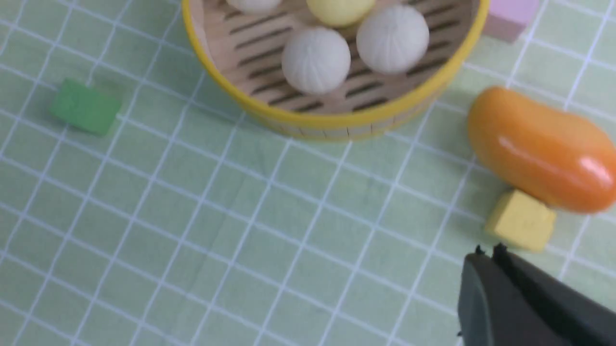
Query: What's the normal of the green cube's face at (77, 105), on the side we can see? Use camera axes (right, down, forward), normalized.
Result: [-0.13, -0.14, -0.98]
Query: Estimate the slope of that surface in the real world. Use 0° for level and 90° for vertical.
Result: 2°.
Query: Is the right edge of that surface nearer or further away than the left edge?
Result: Nearer.
